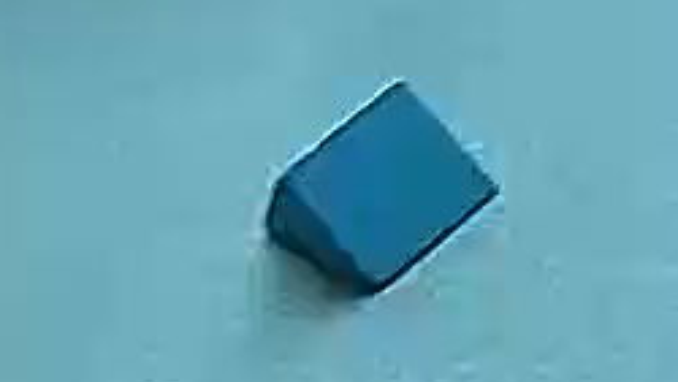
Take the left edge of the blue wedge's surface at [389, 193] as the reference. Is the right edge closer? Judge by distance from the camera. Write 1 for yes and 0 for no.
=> 0
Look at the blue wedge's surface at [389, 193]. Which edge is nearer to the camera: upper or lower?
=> lower
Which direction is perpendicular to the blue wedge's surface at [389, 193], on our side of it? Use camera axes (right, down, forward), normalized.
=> (0.14, -0.33, -0.93)
